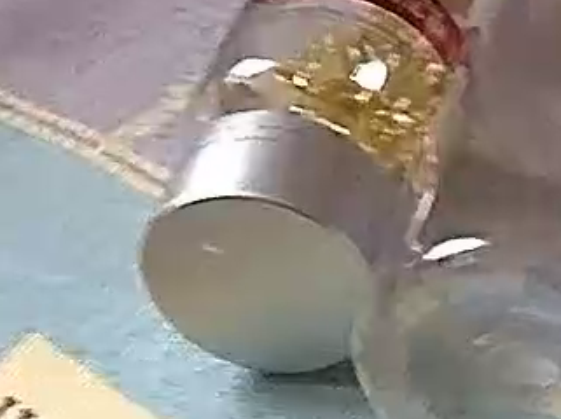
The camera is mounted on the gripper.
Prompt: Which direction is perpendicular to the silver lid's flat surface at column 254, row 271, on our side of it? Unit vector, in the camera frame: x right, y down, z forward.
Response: x=-0.29, y=0.63, z=-0.72

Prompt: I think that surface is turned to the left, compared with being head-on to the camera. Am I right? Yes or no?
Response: Yes

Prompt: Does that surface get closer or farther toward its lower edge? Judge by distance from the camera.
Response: Farther

